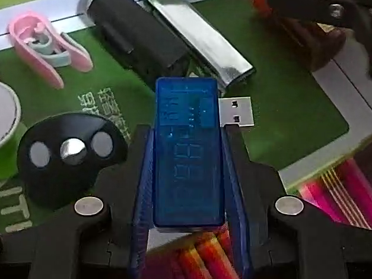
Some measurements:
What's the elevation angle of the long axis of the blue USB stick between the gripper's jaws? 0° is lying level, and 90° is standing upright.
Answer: 8 deg
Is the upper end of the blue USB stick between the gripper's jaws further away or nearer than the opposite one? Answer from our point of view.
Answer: further away
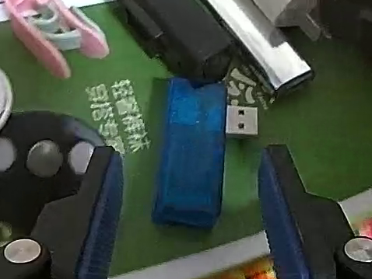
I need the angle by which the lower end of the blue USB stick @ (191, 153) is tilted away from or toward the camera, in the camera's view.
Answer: 28 deg toward the camera
